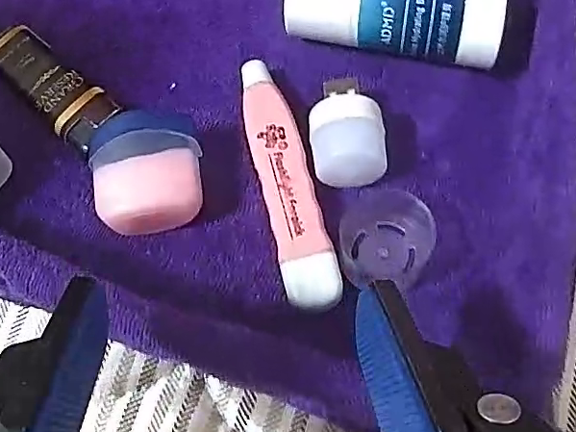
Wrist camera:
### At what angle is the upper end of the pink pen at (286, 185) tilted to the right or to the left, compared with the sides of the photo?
16 deg left

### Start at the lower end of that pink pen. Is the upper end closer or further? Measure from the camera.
further

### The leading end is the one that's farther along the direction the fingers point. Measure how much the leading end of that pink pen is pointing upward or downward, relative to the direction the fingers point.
42 deg up

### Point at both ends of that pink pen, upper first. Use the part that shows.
(249, 61) and (322, 310)

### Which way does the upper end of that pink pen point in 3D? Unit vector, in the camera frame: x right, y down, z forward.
(-0.25, -0.87, 0.42)

